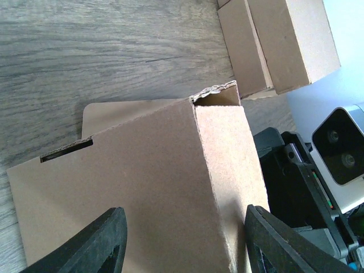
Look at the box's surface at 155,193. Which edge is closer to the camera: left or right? The right edge
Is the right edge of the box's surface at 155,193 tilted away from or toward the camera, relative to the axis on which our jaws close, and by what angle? Toward the camera by 31°
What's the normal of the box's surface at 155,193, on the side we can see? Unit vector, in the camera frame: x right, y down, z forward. (-0.52, 0.05, -0.85)
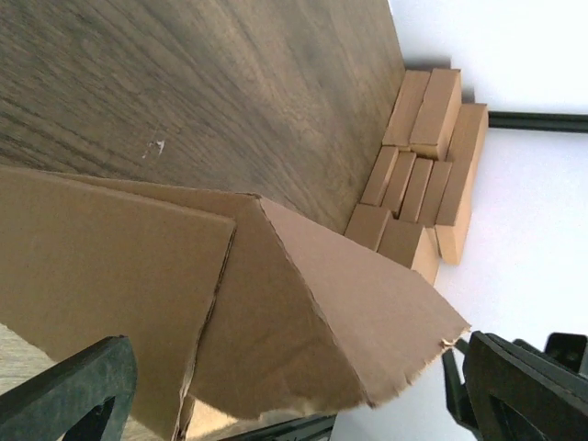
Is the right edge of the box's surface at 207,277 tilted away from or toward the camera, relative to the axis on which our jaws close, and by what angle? Toward the camera by 26°
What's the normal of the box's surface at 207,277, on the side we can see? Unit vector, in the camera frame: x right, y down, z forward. (-0.45, -0.22, -0.87)
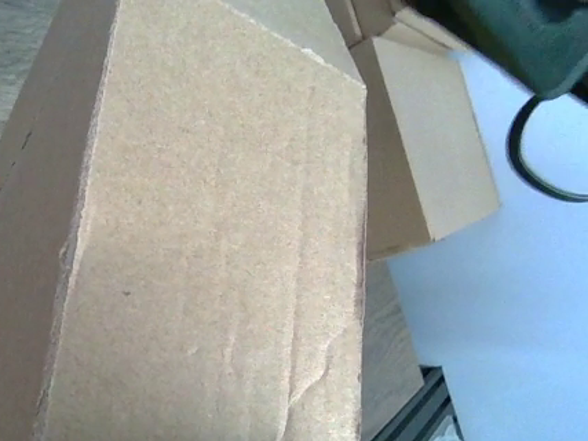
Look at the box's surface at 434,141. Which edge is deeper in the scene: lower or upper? The upper edge
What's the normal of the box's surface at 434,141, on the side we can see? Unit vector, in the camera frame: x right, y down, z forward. (0.82, -0.30, -0.49)
